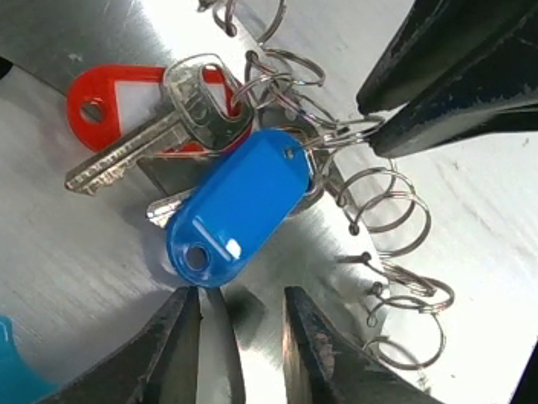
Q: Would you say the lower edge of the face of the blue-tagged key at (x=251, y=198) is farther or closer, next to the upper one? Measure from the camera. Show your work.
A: Normal (right, down, forward): (0.47, -0.17, -0.87)
Result: Closer
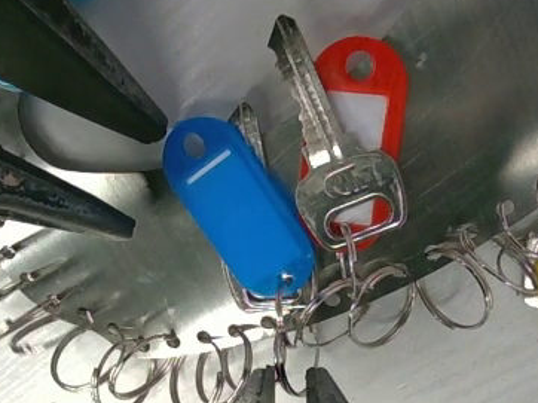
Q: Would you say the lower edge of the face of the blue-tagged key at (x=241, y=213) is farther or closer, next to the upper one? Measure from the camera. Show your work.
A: Normal (right, down, forward): (-0.23, 0.15, -0.96)
Result: Farther
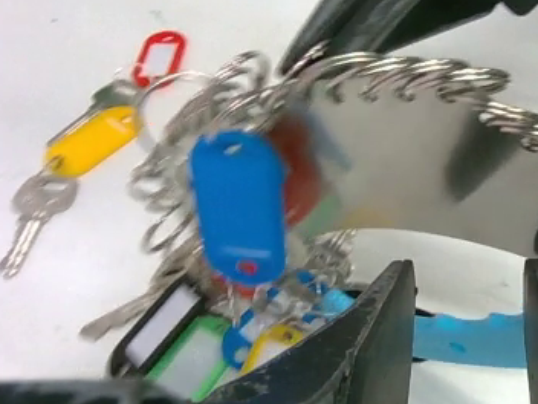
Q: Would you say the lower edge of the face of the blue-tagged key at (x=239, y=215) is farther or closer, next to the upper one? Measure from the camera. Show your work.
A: Normal (right, down, forward): (-0.25, 0.57, -0.78)
Result: Farther
